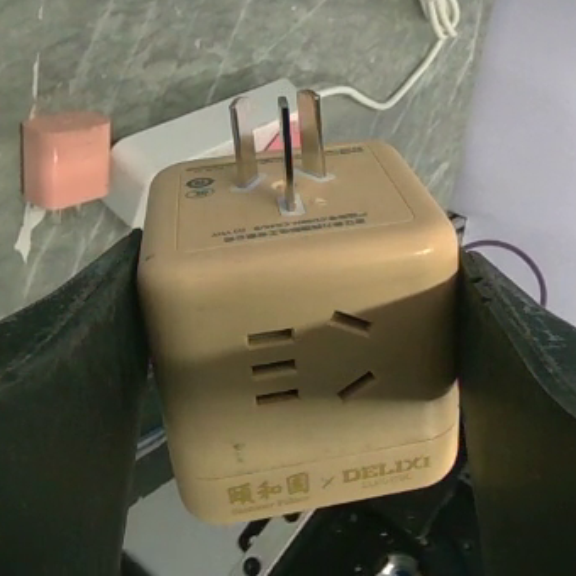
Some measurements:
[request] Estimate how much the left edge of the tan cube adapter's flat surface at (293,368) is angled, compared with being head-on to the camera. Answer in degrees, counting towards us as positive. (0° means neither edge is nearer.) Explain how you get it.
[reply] Normal (right, down, forward): x=0.10, y=0.50, z=-0.86
Result: 8
